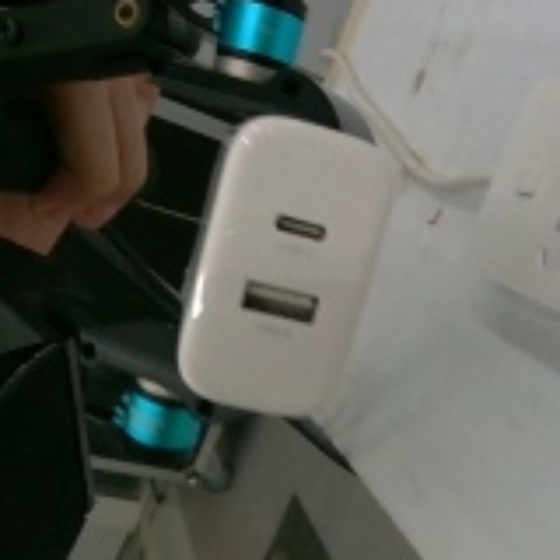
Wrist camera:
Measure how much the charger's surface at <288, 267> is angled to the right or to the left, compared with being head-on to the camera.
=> 0°
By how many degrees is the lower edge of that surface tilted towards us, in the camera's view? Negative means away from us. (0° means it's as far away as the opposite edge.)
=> -8
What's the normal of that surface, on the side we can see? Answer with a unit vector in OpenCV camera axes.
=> x=-0.01, y=0.16, z=-0.99
